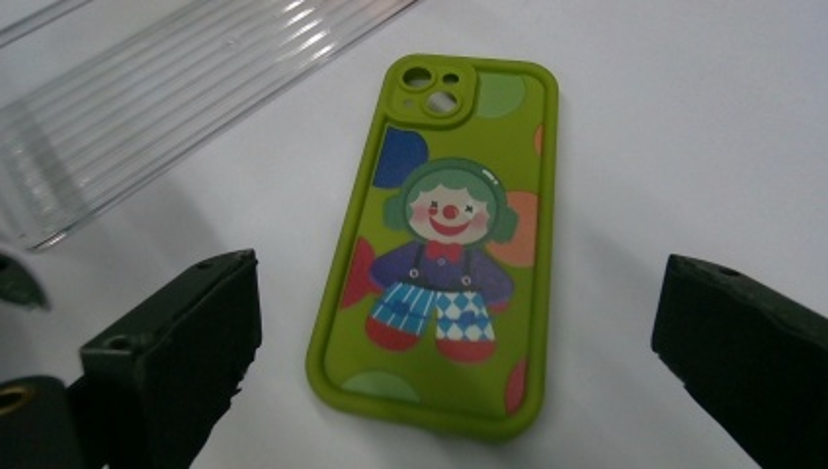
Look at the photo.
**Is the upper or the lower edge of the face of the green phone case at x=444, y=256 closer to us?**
the lower edge

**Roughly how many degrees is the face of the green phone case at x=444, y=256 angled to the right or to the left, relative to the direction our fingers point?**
to the left by 7°

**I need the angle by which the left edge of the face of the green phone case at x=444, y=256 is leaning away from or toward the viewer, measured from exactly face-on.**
away from the viewer by 1°

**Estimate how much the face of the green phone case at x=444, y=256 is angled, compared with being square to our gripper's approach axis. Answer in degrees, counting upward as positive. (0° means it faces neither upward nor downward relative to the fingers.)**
43

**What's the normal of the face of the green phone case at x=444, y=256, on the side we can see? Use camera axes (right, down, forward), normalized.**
[-0.09, -0.43, -0.90]

